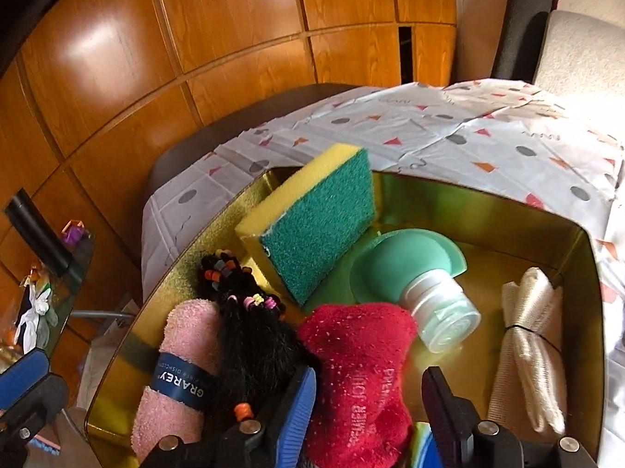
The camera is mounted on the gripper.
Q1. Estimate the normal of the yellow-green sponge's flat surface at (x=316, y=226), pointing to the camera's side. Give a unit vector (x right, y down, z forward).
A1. x=0.71, y=0.27, z=-0.66

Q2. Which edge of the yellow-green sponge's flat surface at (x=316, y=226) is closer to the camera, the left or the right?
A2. left

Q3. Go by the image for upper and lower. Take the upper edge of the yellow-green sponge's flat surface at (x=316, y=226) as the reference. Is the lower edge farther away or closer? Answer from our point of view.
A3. farther away

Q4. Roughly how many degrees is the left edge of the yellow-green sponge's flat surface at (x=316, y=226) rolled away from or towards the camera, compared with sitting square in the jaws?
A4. towards by 54°

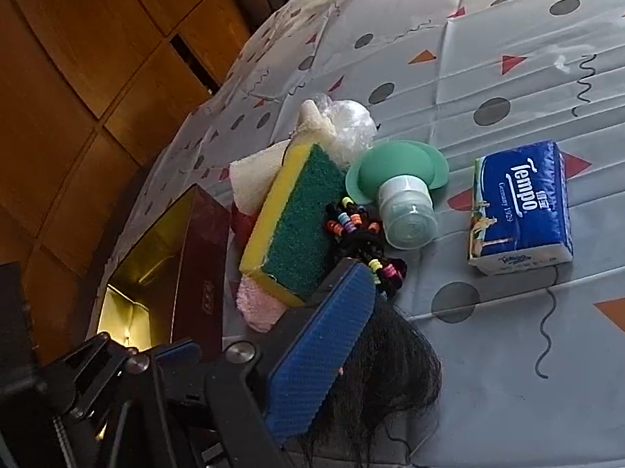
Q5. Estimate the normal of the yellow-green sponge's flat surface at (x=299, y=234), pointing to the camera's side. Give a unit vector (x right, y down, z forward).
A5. x=0.66, y=-0.06, z=-0.75

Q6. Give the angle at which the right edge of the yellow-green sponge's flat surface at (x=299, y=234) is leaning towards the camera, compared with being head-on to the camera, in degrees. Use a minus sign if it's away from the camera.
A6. -40

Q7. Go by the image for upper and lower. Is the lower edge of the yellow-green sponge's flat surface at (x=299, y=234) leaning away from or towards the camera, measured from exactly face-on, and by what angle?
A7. towards by 4°

